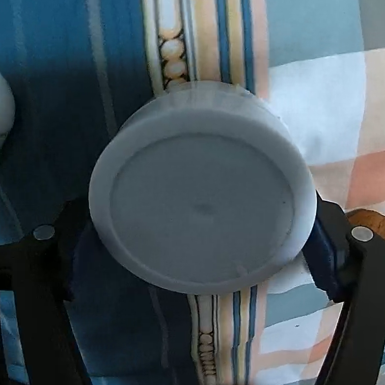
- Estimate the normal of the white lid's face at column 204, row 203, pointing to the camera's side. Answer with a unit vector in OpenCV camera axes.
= x=-0.09, y=0.51, z=-0.86
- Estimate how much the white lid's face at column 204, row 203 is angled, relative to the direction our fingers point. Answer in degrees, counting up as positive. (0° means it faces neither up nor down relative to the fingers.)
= 3
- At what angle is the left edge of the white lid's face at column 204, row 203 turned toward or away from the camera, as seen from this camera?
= 3° away
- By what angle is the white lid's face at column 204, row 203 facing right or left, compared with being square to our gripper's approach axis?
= 3° left
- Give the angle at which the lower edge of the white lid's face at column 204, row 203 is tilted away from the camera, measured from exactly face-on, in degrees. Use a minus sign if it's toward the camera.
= 33
